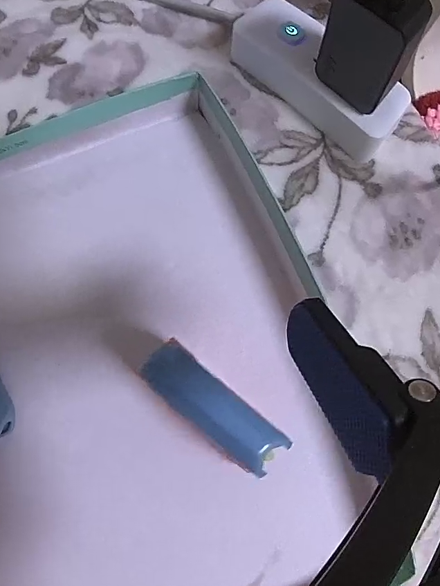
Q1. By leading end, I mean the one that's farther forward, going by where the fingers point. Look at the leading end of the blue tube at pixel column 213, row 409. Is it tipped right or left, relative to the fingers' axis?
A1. left

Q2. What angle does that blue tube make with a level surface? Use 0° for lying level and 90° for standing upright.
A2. 1°

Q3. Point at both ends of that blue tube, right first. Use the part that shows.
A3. column 276, row 464 and column 152, row 352

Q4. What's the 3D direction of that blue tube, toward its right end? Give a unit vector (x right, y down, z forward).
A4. x=0.74, y=0.66, z=-0.09

